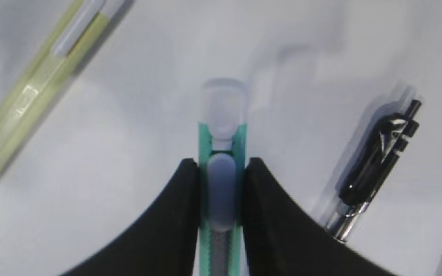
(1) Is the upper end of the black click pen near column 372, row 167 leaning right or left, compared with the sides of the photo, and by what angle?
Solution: right by 30 degrees
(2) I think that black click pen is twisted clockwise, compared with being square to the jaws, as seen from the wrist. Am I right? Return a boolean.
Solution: true
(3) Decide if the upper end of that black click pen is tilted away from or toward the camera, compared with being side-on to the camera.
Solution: toward the camera
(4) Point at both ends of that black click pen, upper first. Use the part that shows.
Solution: column 412, row 98 and column 333, row 236
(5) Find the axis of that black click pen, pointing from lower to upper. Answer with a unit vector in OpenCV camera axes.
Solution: [0.42, -0.87, -0.27]
